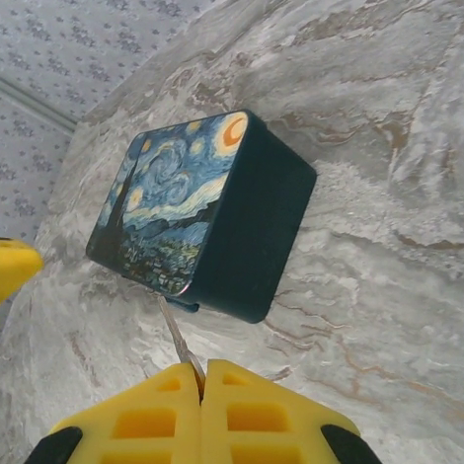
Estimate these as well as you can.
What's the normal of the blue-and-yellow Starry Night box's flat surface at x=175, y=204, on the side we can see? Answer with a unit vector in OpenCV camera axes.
[-0.68, -0.37, -0.63]
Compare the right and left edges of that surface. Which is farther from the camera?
Left.
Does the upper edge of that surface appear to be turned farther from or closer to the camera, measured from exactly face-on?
Farther.
